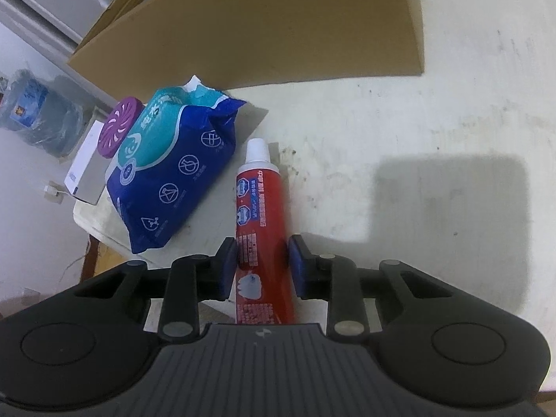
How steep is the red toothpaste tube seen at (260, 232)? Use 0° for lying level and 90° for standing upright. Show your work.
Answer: Ends: upper (255, 138); lower (265, 325)
Axis, lower to upper (right, down, forward): [-0.07, -0.92, 0.39]
Up: [-0.48, -0.29, -0.82]
Result: 1°
